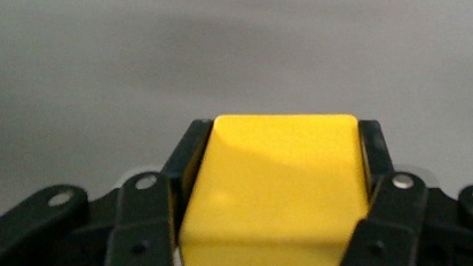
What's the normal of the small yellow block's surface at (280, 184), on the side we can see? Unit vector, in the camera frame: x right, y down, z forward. x=-0.07, y=-0.77, z=-0.63
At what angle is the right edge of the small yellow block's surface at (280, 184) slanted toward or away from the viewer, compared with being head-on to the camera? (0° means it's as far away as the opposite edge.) Toward by 2 degrees
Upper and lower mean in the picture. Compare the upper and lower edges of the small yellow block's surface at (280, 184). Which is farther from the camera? Upper
